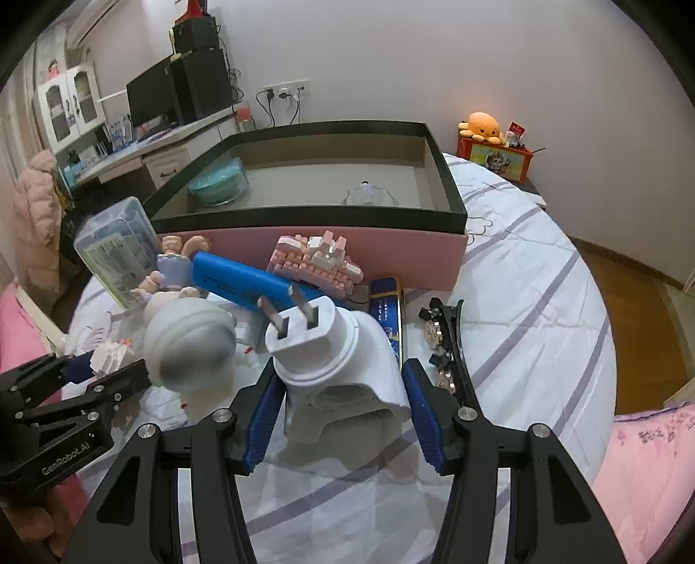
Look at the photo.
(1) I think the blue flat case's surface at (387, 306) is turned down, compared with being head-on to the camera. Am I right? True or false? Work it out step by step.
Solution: Normal (right, down, forward): x=-0.14, y=-0.69, z=-0.71
Result: False.
